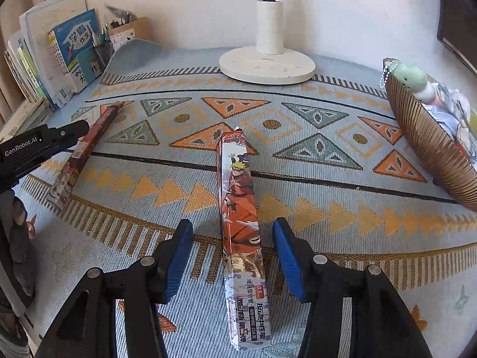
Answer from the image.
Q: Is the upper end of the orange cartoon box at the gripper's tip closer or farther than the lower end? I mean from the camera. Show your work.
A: Ends: upper 228,129; lower 252,349
Axis, lower to upper (right, down, forward): (-0.10, -0.81, 0.57)
Result: Farther.
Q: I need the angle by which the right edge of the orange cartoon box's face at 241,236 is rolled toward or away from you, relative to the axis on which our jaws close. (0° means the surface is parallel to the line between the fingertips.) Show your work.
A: Normal (right, down, forward): (0.01, -0.58, -0.82)
Line between the fingertips: (1.00, 0.00, 0.04)
Result: Toward by 2°.
